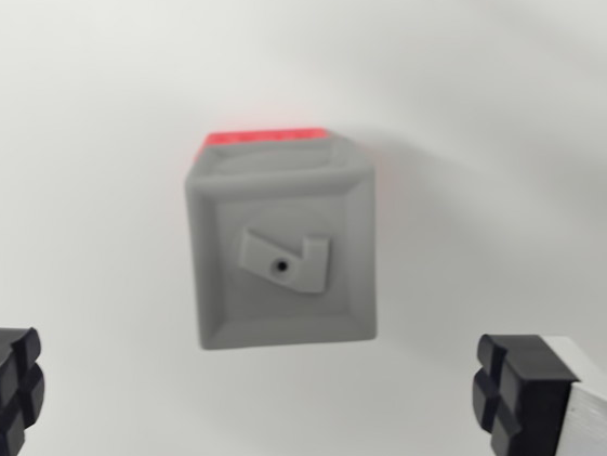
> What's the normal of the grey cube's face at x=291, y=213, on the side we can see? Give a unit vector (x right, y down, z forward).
[0.06, 0.19, -0.98]
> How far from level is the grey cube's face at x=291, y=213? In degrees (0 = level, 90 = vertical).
8 deg.
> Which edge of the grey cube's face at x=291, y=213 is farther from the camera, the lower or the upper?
Lower.
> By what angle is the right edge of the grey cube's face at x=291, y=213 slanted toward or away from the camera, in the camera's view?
Away by 2 deg.
